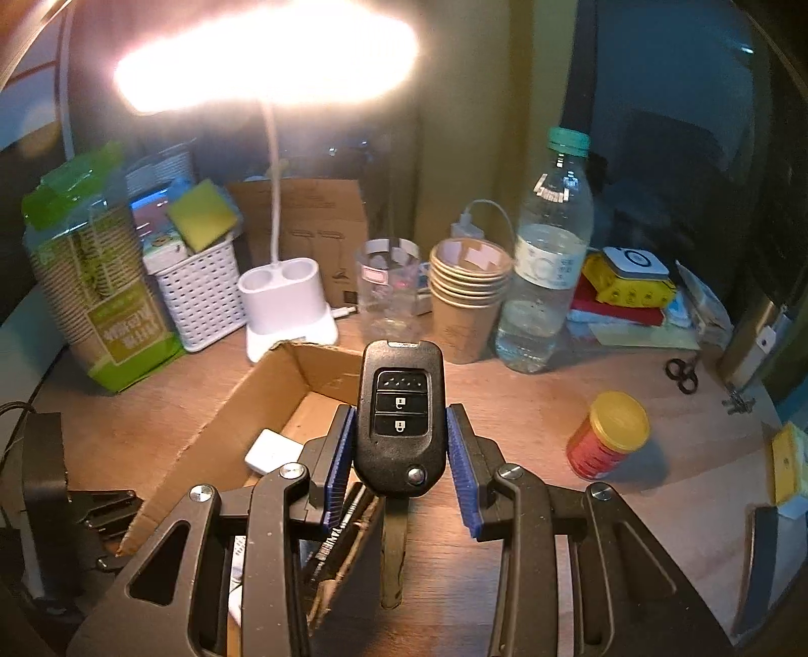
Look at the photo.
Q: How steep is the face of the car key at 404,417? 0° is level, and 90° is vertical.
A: 16 deg
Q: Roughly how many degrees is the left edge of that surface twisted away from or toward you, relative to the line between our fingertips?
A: 1 deg away
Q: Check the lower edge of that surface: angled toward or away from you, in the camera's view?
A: toward
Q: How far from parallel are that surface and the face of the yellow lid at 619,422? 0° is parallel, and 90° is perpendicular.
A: 15 deg
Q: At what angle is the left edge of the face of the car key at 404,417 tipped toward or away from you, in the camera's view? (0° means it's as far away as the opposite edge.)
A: 0 deg
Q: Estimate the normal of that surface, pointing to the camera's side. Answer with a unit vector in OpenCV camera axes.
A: (0.00, -0.53, -0.85)
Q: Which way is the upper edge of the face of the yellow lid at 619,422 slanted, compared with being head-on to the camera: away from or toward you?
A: away
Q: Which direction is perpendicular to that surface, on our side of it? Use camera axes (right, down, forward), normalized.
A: (-0.03, -0.73, -0.68)
